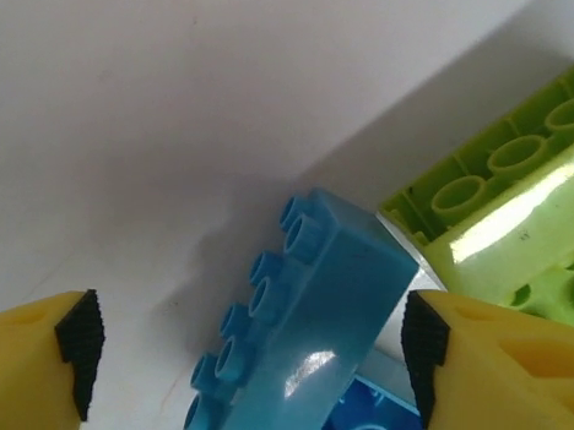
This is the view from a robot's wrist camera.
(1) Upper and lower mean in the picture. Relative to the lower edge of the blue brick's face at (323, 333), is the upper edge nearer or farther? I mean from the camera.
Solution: nearer
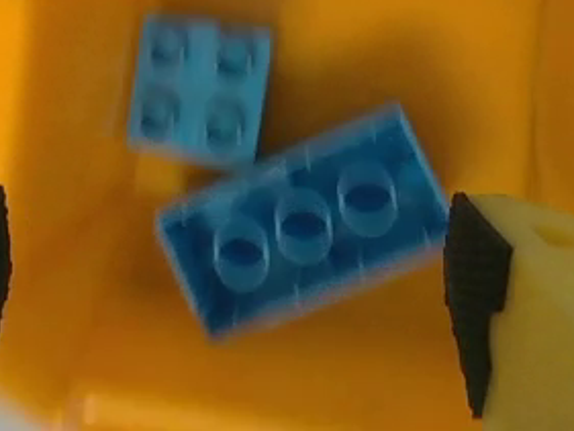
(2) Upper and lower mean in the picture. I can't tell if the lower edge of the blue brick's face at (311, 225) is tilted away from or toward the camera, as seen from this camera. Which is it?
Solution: away from the camera
